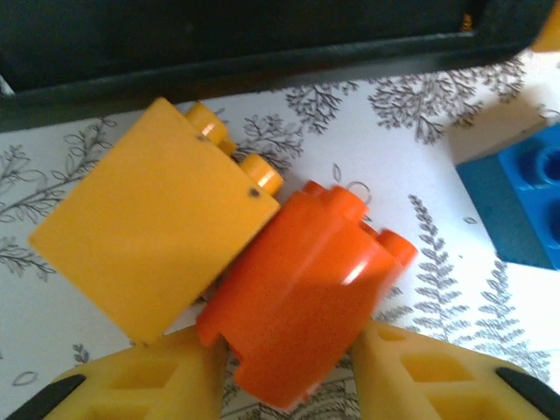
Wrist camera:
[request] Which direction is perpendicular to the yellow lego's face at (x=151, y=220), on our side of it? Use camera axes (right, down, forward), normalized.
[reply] x=0.01, y=-0.02, z=-1.00
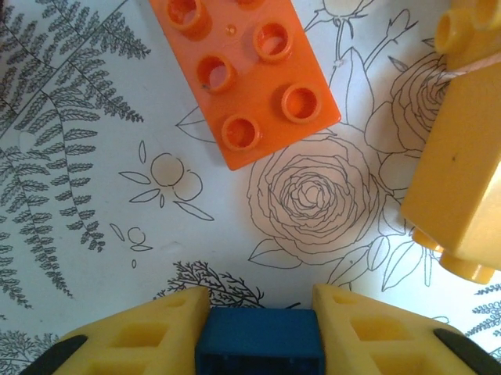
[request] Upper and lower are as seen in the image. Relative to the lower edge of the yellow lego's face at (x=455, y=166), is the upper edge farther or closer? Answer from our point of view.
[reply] Farther.
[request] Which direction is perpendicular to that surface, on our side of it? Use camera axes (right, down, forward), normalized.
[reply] x=-0.96, y=-0.28, z=0.06
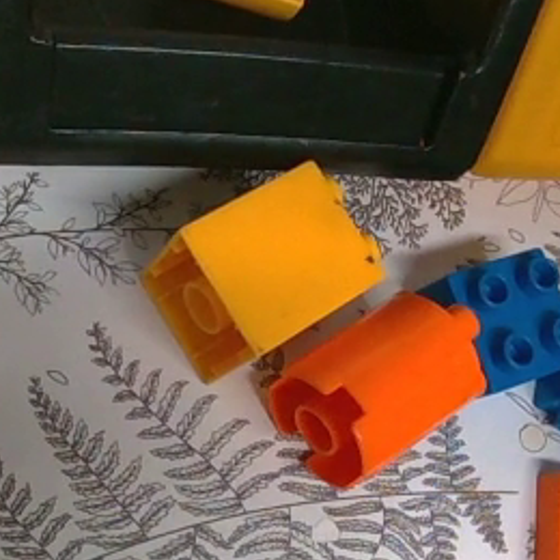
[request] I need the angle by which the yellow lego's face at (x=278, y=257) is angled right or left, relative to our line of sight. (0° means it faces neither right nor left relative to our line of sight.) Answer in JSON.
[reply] {"direction": "right", "degrees": 26}
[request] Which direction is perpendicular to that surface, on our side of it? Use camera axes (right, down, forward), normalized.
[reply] x=0.42, y=-0.31, z=-0.85
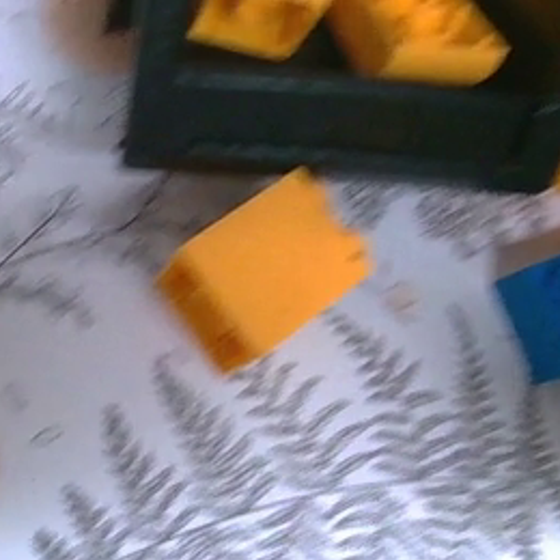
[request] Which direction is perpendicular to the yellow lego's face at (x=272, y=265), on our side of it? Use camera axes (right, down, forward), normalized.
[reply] x=0.33, y=-0.25, z=-0.91
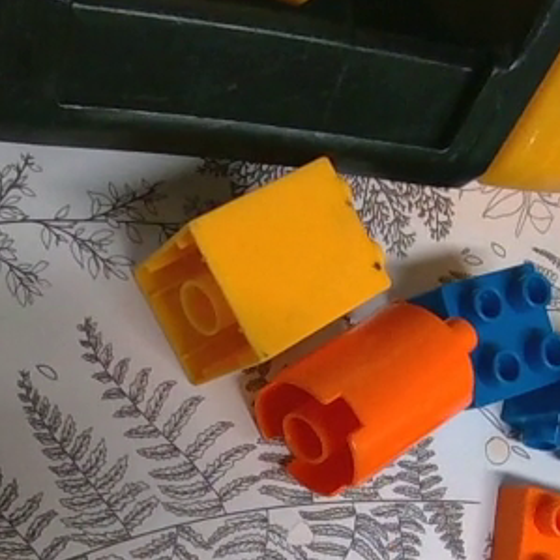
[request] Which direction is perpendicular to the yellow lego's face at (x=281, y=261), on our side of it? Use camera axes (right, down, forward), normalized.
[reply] x=0.52, y=-0.28, z=-0.81
